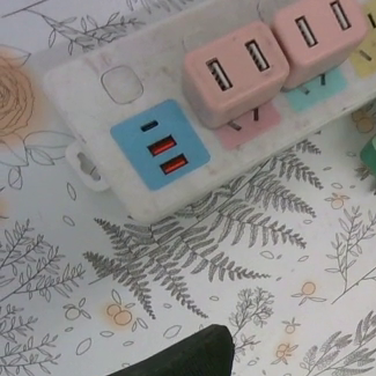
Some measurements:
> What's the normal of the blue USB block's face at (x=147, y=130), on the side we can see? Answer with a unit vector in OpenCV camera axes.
[0.01, -0.07, -1.00]
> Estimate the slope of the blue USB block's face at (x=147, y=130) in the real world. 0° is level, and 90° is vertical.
1 degree
